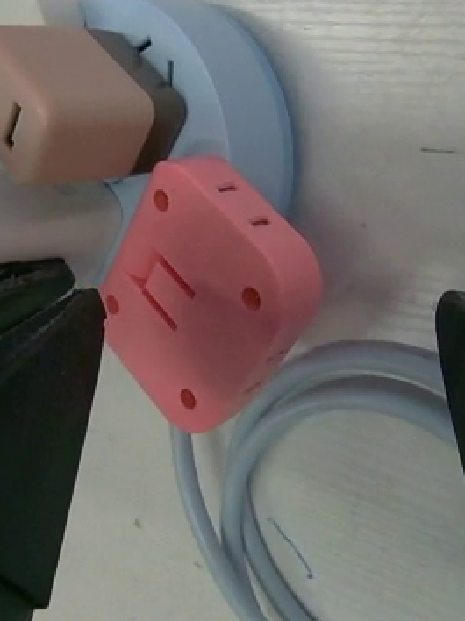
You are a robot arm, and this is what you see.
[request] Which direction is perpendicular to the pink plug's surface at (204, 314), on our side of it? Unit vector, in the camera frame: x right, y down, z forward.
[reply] [-0.65, 0.25, -0.71]
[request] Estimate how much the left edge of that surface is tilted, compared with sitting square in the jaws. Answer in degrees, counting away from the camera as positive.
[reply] 37
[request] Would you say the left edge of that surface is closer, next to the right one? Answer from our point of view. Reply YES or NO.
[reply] NO
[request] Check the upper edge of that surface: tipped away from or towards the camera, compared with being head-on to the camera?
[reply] Towards the camera.
